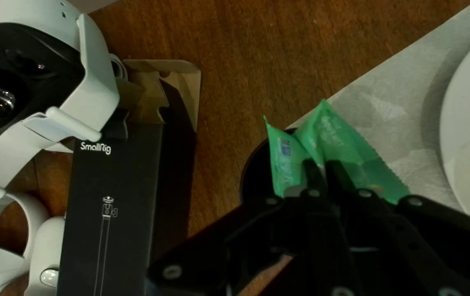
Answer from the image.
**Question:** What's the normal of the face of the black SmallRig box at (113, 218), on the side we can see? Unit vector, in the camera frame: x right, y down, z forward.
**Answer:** [-0.29, -0.08, -0.96]

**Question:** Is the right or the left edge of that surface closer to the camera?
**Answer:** the right edge

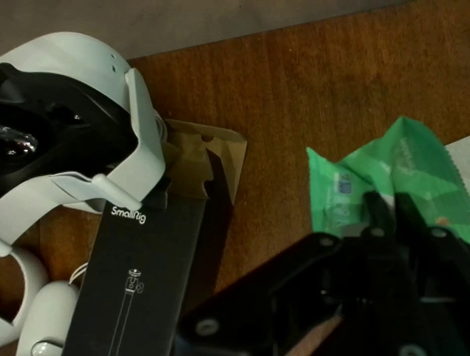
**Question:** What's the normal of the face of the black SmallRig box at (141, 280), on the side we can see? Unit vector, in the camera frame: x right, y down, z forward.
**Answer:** [-0.30, -0.17, -0.94]

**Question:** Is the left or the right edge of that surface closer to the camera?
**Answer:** the right edge

